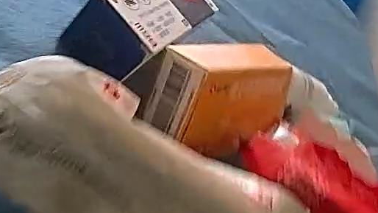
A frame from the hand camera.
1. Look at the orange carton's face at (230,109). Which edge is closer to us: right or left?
Left.
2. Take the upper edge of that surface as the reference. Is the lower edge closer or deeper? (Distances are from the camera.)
Deeper.
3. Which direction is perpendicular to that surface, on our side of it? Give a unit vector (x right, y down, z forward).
x=0.74, y=0.37, z=-0.56
